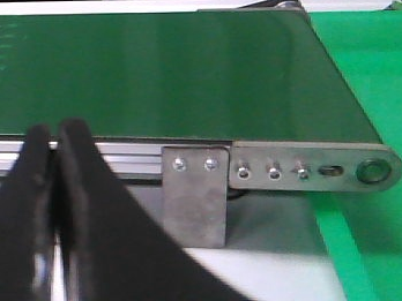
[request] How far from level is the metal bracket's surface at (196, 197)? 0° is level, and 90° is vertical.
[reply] 87 degrees.
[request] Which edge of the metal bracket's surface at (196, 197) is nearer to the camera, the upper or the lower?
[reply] The upper edge.
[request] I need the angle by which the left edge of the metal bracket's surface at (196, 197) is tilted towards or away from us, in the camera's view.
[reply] Towards us by 3 degrees.
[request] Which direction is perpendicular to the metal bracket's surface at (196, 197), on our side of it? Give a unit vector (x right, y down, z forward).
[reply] [0.05, 0.62, -0.79]
